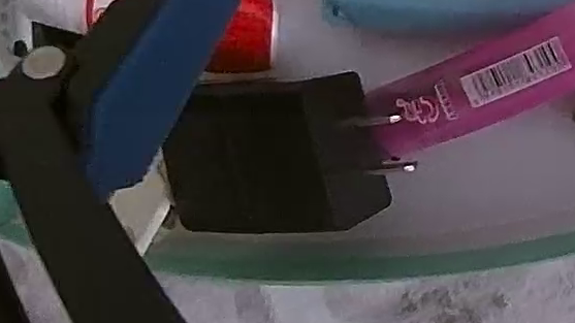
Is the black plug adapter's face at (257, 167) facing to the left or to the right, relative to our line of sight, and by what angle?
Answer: Left by 36 deg
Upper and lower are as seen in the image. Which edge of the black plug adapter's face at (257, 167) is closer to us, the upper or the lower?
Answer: Upper
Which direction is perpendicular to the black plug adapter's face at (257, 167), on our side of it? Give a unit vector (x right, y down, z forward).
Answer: [-0.53, 0.23, -0.81]
